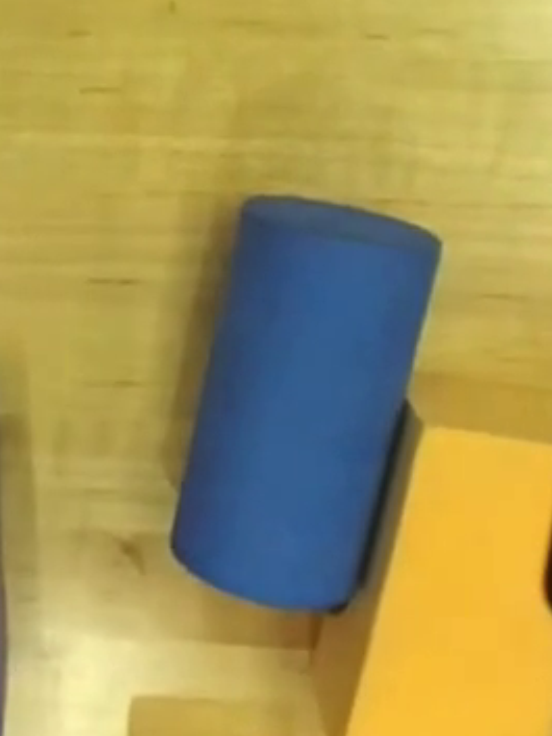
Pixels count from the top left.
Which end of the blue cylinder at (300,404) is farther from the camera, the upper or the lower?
lower
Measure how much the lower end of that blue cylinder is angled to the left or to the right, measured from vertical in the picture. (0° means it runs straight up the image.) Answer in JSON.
{"direction": "left", "degrees": 12}
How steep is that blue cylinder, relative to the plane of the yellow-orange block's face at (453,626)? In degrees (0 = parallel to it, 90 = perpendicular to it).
0°
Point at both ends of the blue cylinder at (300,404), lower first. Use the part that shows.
(259,602) and (341,206)
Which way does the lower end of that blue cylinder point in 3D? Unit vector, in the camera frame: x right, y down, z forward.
[-0.19, 0.94, 0.27]
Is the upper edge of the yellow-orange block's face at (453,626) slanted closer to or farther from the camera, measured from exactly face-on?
closer
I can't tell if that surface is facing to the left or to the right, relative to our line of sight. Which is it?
right
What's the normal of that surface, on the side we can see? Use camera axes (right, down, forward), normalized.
[0.12, 0.30, -0.95]
